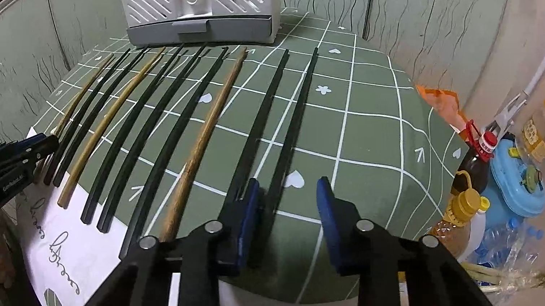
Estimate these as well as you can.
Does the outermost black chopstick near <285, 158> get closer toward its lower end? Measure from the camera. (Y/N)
Y
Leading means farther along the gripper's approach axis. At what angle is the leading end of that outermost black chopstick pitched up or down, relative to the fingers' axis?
up by 31°
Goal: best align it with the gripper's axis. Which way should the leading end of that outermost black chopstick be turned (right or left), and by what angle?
turn it left by 15°
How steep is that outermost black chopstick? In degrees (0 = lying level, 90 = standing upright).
0°
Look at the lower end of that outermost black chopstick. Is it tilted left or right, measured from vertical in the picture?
left
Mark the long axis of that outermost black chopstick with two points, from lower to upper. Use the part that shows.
<252, 267> and <317, 47>
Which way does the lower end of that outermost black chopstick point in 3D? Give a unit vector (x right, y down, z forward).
[-0.26, 0.76, -0.59]
